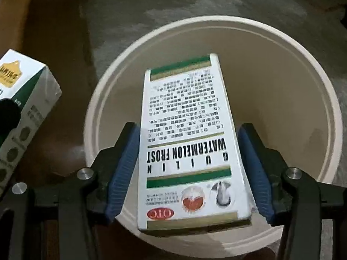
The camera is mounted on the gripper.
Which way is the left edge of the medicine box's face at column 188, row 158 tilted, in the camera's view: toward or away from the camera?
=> Away.
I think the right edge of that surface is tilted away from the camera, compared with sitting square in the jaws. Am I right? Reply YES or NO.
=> NO
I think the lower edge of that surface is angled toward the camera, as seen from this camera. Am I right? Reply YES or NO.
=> YES
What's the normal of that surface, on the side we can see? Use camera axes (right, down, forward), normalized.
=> [-0.31, -0.46, -0.83]
